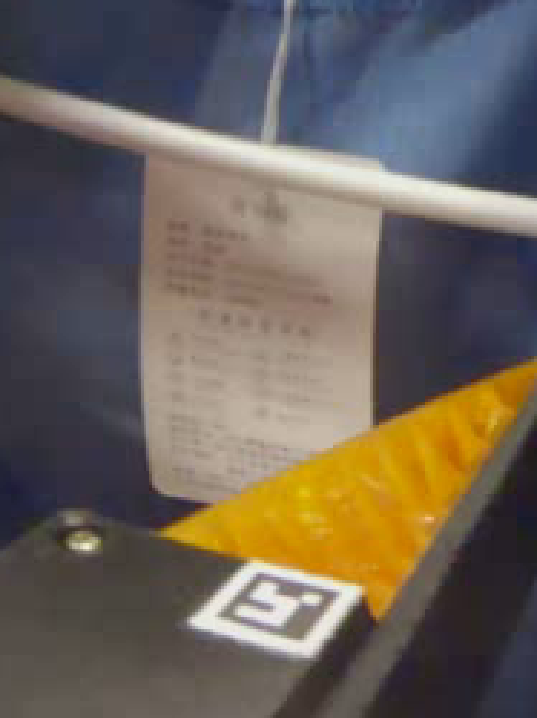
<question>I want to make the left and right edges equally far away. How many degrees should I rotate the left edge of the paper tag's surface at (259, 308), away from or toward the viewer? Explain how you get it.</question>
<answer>Normal (right, down, forward): x=-0.24, y=0.47, z=-0.85
Result: Turn it 16° toward the viewer</answer>
